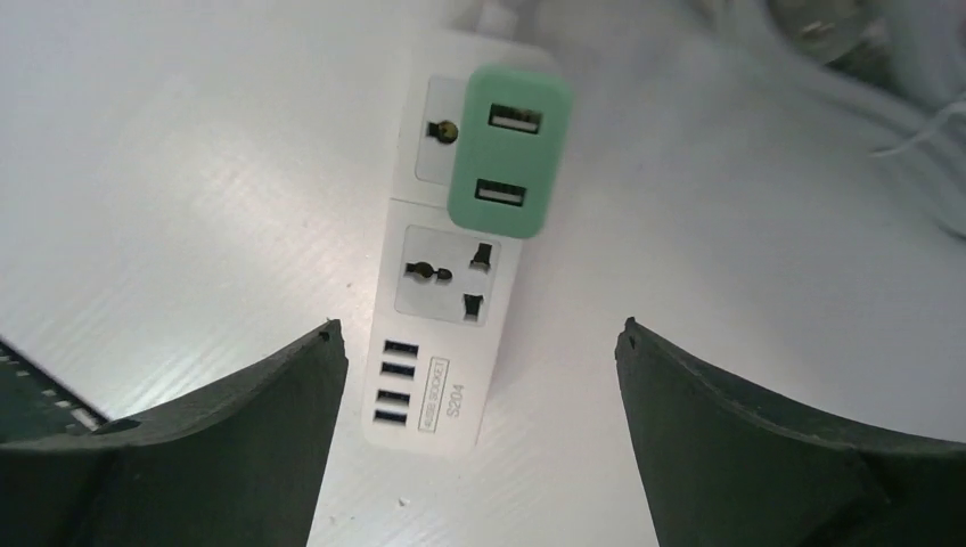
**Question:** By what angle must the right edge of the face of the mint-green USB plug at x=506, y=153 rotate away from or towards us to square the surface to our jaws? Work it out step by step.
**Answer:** Normal (right, down, forward): x=-0.02, y=0.31, z=-0.95
Line between the fingertips: x=1.00, y=0.00, z=0.00
Result: Turn it away from us by 1 deg

